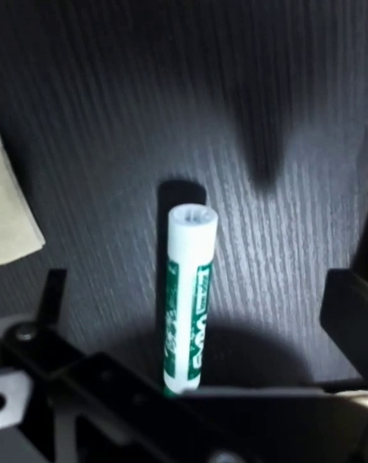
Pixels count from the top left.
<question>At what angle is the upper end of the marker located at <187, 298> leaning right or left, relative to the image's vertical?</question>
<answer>Right by 4 degrees.</answer>
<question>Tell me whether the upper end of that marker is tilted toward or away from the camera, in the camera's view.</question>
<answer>Toward the camera.</answer>
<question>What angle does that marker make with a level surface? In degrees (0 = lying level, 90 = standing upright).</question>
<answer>1 degree.</answer>
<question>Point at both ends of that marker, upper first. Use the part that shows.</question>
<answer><194, 204> and <180, 396></answer>
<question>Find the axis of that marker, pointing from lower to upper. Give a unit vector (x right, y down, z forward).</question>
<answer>(0.05, -0.85, -0.52)</answer>
